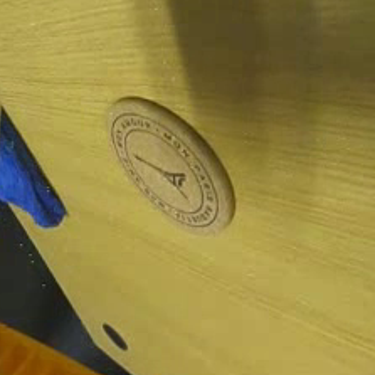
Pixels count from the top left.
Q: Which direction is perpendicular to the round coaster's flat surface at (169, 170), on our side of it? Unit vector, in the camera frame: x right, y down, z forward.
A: (-0.62, 0.63, -0.46)
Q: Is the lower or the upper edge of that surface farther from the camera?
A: The lower edge
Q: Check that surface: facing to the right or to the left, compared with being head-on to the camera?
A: To the left
